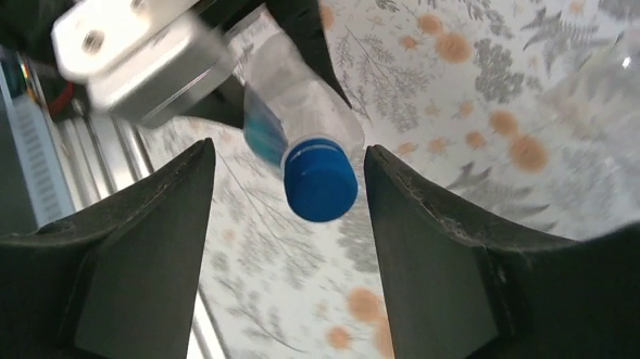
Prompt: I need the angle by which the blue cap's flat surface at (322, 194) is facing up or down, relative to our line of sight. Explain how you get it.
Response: Normal (right, down, forward): (0.11, 0.46, -0.88)
Result: Down by 30°.

